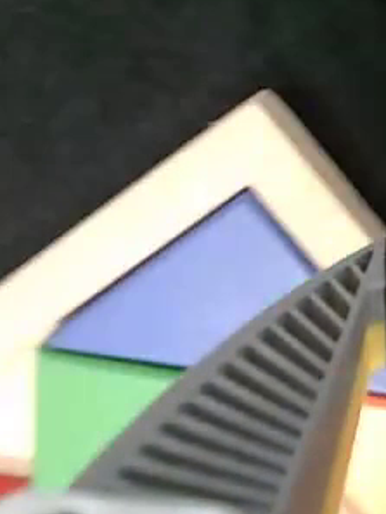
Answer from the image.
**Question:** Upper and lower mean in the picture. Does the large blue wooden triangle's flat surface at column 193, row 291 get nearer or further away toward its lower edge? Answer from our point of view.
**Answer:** Further away.

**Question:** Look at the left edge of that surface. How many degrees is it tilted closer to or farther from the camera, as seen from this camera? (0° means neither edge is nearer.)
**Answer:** 21° farther.

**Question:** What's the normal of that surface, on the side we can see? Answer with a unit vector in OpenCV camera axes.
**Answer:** [-0.31, 0.48, -0.82]

